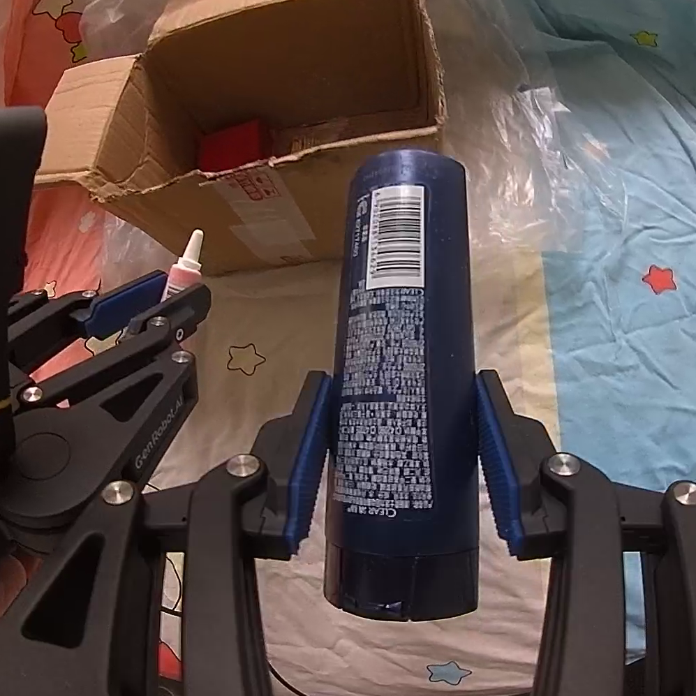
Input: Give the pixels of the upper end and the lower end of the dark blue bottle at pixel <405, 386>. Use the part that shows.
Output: <411, 149> and <398, 619>
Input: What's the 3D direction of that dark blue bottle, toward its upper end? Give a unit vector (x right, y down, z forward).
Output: (0.07, -0.97, 0.22)
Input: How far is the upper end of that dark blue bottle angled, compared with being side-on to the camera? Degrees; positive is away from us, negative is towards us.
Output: 11
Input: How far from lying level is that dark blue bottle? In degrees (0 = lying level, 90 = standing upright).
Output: 4°
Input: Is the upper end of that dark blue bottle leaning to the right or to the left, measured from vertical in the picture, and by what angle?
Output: to the right by 2°
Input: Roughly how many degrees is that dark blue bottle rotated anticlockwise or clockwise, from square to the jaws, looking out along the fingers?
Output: clockwise by 2°
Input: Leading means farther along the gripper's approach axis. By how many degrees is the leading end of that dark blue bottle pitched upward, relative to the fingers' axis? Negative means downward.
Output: 52
